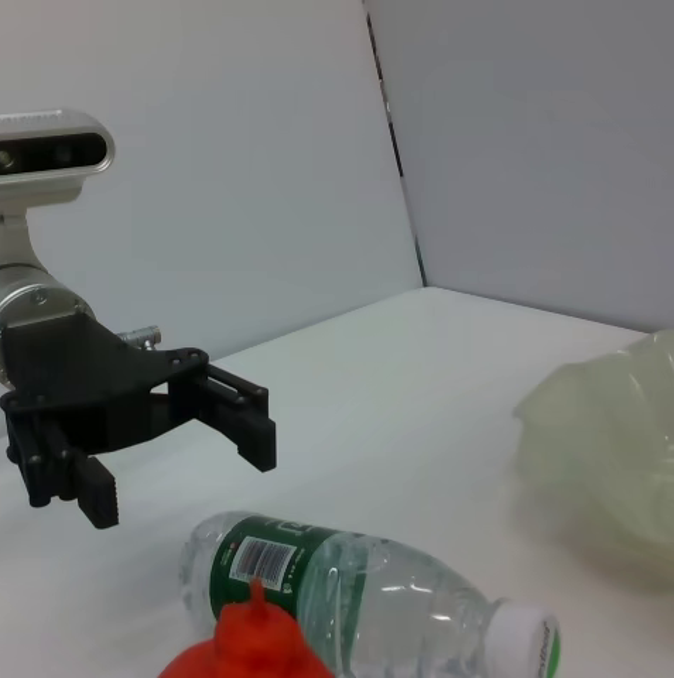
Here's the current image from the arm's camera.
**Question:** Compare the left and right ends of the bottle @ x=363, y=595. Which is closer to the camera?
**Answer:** right

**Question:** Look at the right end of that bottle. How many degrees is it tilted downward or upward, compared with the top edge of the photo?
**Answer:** 20 degrees down

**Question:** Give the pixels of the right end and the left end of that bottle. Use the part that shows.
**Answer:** x=557, y=665 and x=188, y=533

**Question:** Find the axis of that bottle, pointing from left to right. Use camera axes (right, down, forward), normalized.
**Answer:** x=0.88, y=0.15, z=-0.46

